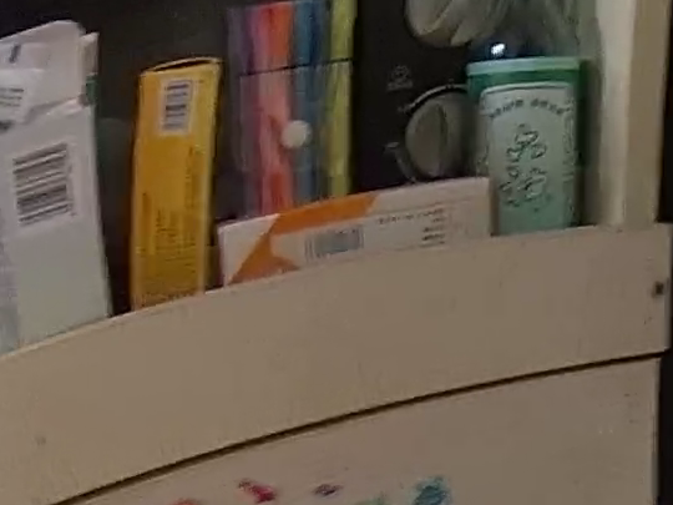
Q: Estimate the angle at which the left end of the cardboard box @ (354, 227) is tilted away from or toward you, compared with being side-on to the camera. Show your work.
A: Ends: left (219, 257); right (491, 205)
Axis, right to left (right, down, forward): x=-0.95, y=0.15, z=-0.27
Result: toward by 17°
